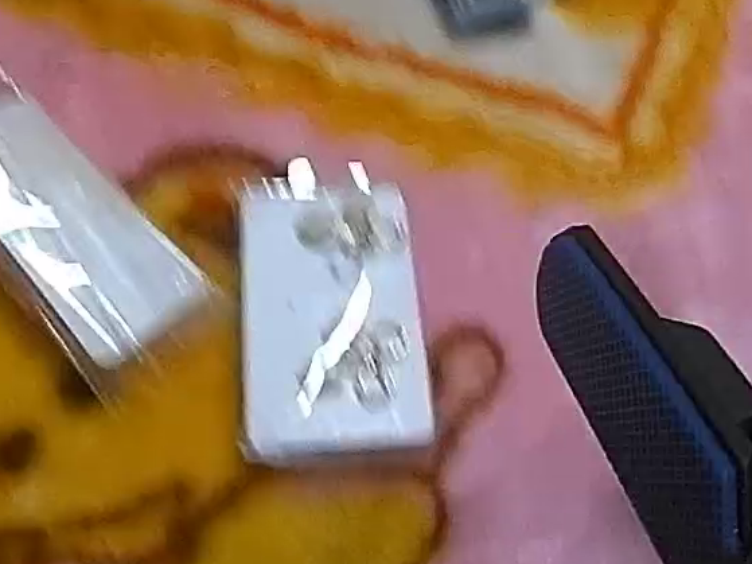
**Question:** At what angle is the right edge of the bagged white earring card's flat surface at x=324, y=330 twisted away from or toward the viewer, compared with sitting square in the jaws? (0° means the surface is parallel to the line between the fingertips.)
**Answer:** 2° toward

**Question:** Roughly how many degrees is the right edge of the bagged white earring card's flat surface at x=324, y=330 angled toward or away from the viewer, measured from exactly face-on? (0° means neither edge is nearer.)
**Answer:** 7° away

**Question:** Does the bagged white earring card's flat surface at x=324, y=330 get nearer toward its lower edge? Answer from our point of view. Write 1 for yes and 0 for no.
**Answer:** 1

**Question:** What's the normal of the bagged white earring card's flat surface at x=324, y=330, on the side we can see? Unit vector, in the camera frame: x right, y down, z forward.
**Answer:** (0.16, -0.41, -0.90)

